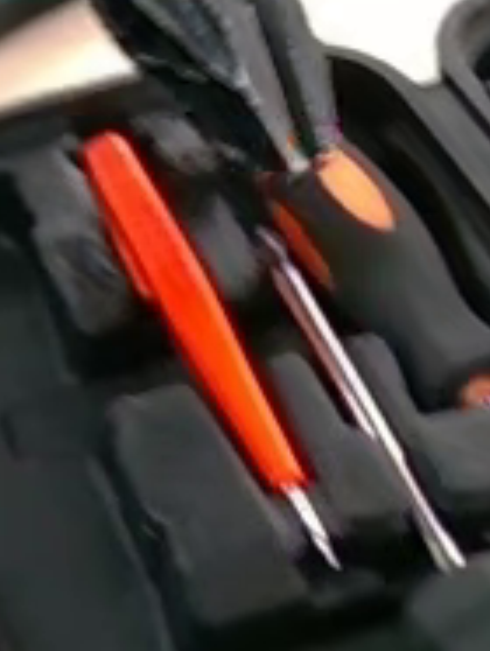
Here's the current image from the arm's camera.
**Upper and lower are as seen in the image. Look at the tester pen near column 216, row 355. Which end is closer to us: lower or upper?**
The lower end

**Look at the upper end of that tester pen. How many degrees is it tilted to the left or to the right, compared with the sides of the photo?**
29° to the left

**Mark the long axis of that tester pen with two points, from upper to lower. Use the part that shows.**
column 94, row 137 and column 334, row 568

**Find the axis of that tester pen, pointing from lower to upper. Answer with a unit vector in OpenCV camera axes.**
(-0.40, -0.67, 0.63)

